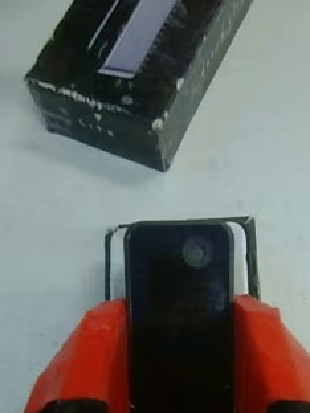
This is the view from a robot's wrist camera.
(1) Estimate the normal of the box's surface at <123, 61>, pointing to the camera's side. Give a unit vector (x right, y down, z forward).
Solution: (-0.13, -0.48, -0.87)
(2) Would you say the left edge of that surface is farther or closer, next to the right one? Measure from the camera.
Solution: Farther
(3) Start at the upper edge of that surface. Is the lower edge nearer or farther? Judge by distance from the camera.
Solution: Nearer
